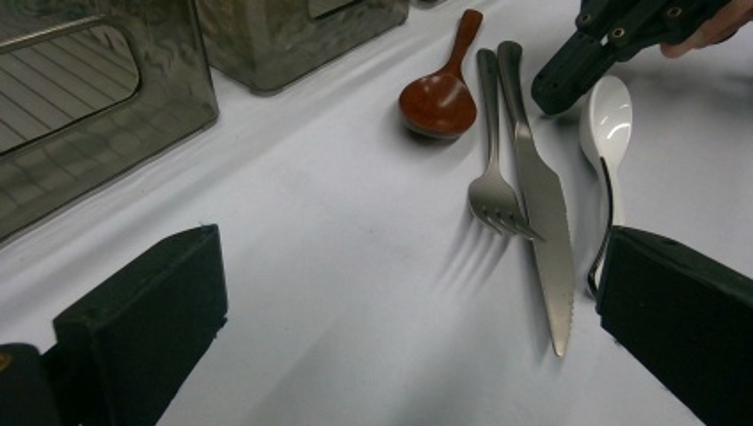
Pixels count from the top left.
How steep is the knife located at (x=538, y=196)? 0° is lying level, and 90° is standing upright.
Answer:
0°
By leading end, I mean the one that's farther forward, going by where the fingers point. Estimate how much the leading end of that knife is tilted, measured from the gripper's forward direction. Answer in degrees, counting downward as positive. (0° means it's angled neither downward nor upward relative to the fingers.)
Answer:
-32
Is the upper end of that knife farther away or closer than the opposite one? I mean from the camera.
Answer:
Farther away
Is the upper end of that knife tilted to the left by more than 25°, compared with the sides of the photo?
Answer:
No
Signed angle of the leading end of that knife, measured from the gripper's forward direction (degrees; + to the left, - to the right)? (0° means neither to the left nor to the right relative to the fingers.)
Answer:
-6
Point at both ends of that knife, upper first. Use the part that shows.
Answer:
(x=499, y=43) and (x=578, y=355)
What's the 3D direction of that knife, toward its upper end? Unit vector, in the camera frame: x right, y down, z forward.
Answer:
[0.09, -0.76, 0.65]
